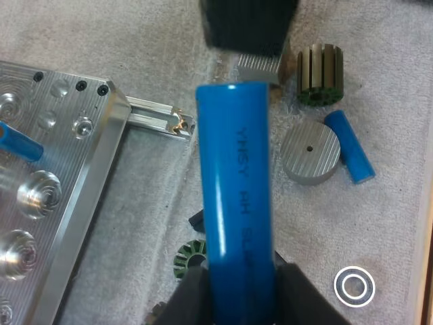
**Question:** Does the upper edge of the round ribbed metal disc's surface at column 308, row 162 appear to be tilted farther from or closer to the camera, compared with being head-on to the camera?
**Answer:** farther

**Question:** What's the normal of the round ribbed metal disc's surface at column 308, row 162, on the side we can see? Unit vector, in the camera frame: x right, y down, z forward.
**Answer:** (-0.28, -0.29, -0.91)

